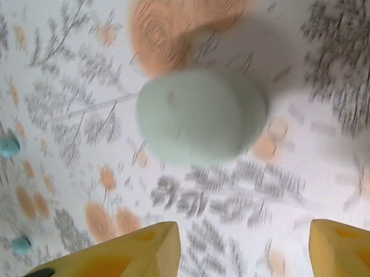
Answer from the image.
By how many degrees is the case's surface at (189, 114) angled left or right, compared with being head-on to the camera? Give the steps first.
Normal (right, down, forward): [-0.66, 0.23, -0.72]
Result: left by 41 degrees
